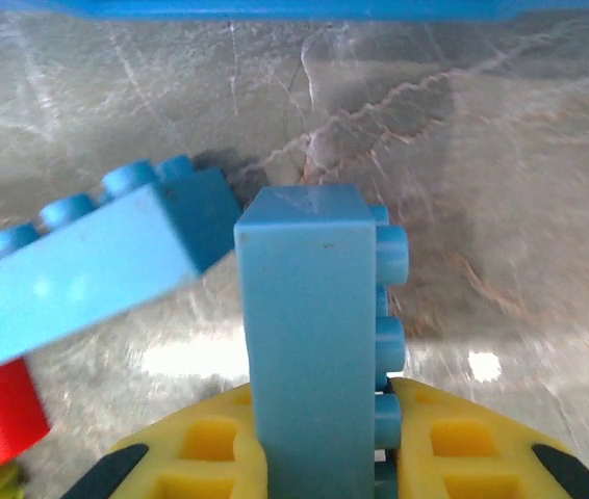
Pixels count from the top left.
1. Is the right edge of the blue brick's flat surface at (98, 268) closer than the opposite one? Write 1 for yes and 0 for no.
1
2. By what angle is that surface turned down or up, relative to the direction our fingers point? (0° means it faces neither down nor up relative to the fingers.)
10 degrees up.
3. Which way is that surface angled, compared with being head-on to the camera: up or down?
Down.
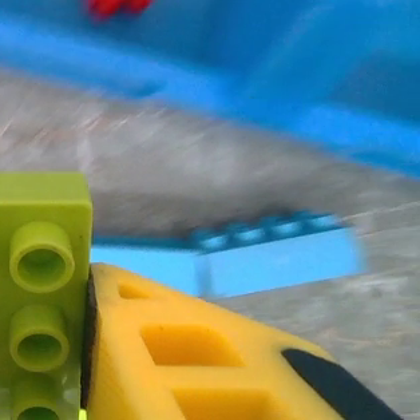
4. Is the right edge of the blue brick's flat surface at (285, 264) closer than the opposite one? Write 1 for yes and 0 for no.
0
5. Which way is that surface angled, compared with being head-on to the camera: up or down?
Down.
